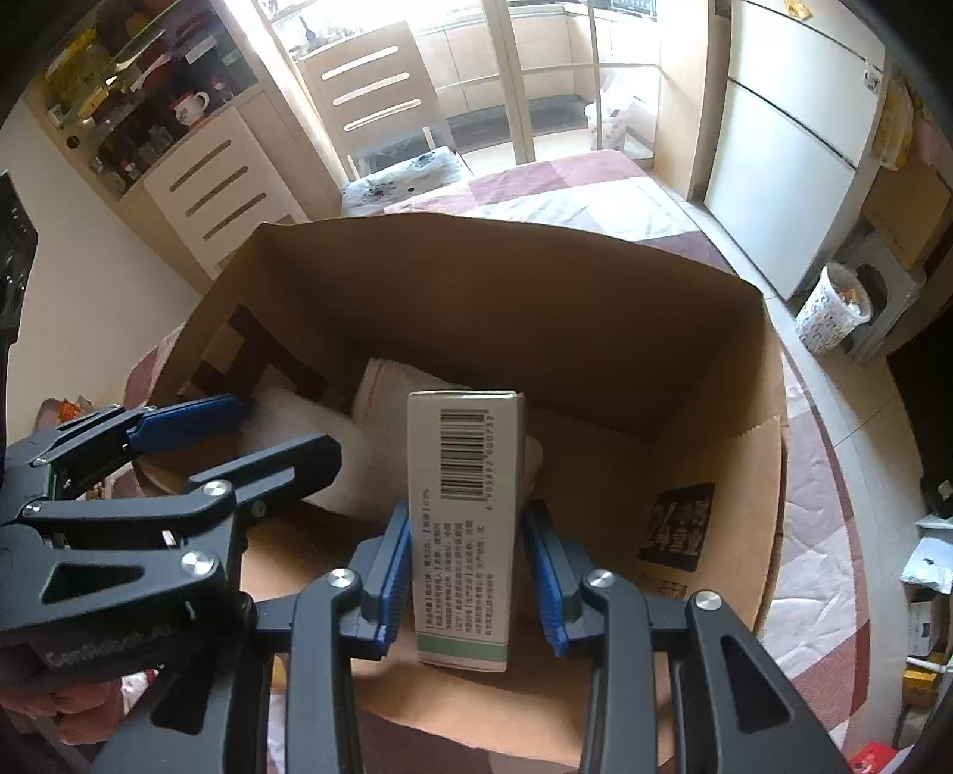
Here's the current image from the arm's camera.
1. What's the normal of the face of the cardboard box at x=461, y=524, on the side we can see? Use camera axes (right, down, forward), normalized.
(-0.20, -0.04, -0.98)
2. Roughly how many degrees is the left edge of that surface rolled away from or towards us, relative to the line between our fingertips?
away by 13 deg
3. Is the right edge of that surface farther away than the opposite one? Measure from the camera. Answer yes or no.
no
